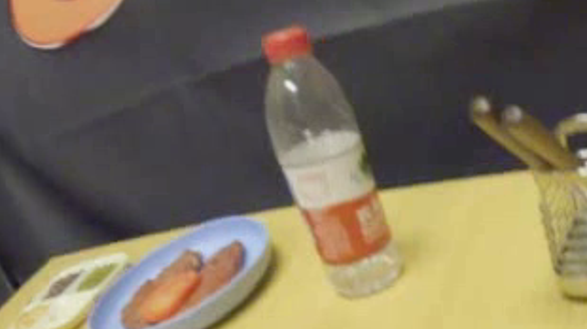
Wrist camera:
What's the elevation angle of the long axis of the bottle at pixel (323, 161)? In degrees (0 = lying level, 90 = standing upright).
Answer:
86 degrees.
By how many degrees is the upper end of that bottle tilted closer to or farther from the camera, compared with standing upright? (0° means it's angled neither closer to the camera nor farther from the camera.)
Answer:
Farther by 2 degrees.
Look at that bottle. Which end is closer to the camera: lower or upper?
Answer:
Upper.
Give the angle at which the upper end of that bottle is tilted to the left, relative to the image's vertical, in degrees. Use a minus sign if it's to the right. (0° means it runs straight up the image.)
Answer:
18
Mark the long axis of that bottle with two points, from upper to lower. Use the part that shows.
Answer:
(284, 28) and (373, 293)
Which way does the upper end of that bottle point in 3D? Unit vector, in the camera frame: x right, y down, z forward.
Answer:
(-0.32, -0.93, -0.19)
